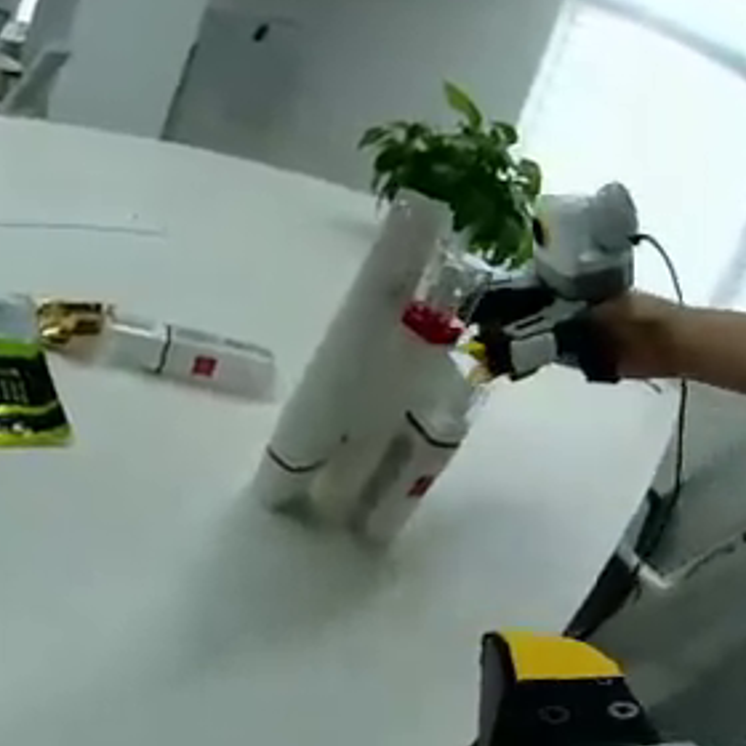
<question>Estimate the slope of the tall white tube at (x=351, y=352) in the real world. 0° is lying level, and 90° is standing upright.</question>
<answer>89°.</answer>
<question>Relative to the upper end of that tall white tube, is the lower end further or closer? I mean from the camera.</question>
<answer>Further.</answer>
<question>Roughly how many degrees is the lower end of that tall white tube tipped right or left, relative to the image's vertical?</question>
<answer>28° left.</answer>
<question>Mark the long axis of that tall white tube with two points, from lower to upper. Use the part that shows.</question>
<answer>(x=266, y=505) and (x=428, y=197)</answer>
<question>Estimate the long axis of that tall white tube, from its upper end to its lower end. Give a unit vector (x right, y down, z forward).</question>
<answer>(-0.46, 0.81, 0.37)</answer>
